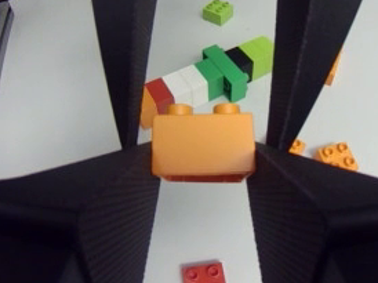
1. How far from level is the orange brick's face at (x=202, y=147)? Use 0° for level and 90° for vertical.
25°.
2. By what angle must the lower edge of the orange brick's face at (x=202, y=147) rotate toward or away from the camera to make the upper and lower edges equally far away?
Turn it away from the camera by 6°.
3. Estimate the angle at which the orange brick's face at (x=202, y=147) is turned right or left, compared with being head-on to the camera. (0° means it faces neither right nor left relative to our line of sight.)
Left by 2°.
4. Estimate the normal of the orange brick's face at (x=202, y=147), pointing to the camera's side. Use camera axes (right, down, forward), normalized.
[-0.07, -0.12, -0.99]
